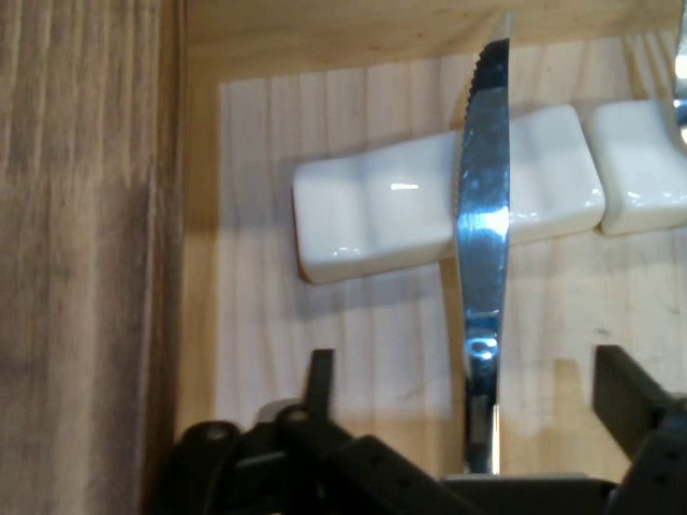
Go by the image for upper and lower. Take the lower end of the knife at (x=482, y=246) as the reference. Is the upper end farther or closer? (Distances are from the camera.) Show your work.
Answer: Ends: upper (x=488, y=16); lower (x=479, y=473)
Axis, lower to upper (right, down, forward): [0.04, -0.99, 0.11]
Result: Farther
